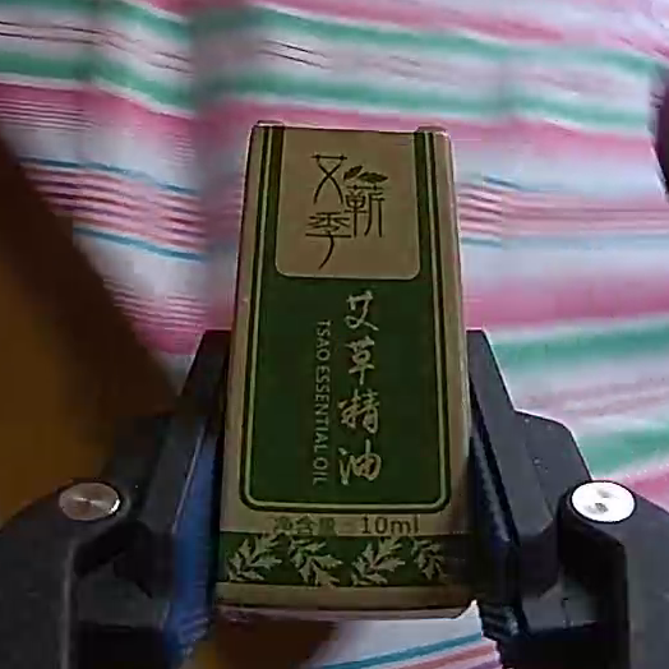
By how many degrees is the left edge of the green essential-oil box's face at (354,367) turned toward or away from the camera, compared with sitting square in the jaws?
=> toward by 1 degree
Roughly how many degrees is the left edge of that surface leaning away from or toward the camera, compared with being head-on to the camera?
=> toward by 3 degrees
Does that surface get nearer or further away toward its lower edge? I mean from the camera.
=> nearer
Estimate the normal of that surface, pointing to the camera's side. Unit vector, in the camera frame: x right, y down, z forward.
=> x=0.02, y=-0.36, z=-0.93
